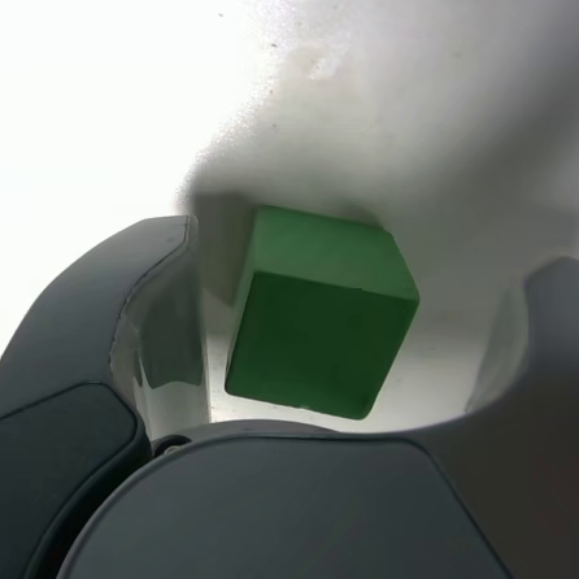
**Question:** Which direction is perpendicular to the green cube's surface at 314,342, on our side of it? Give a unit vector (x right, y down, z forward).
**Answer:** x=0.03, y=0.51, z=-0.86

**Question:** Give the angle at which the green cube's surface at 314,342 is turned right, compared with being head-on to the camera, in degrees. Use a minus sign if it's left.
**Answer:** 5

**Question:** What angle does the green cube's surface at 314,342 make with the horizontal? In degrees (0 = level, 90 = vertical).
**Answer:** 1°.

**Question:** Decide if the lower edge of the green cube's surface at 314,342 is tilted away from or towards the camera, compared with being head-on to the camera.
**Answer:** Away.

